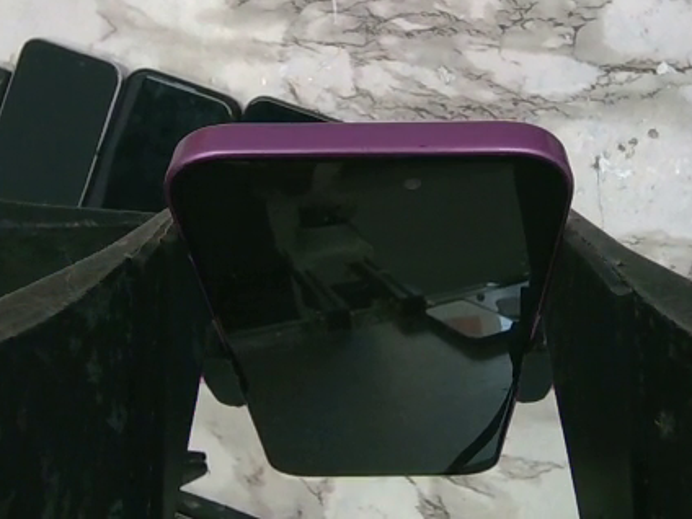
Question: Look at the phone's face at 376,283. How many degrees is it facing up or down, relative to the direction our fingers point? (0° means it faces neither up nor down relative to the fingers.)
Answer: 7 degrees up

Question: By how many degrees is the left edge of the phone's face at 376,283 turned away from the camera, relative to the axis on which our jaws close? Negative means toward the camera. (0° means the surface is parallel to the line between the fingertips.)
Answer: 0

